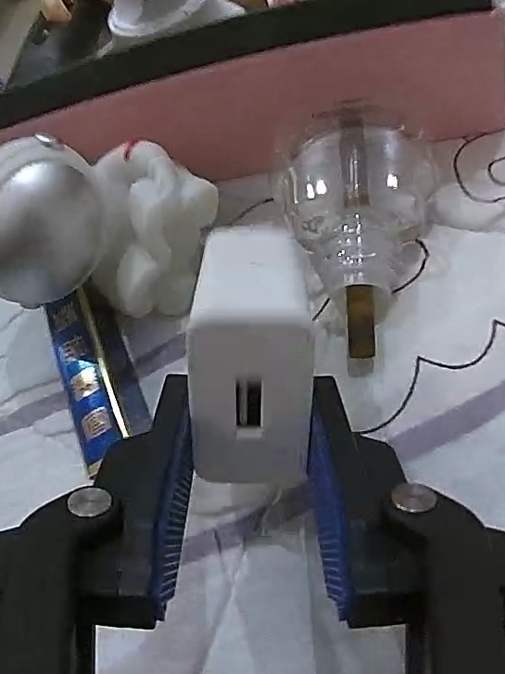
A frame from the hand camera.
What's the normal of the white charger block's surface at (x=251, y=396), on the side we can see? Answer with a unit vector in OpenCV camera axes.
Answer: (-0.06, 0.38, -0.92)
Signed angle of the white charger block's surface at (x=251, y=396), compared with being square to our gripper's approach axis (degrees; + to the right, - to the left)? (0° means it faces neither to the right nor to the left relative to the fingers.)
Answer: -4
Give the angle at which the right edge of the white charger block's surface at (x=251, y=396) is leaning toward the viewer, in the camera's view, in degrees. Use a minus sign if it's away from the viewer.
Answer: 4
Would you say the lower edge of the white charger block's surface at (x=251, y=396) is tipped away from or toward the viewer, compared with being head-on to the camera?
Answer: away from the viewer
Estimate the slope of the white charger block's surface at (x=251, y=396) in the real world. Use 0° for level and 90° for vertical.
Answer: 50°
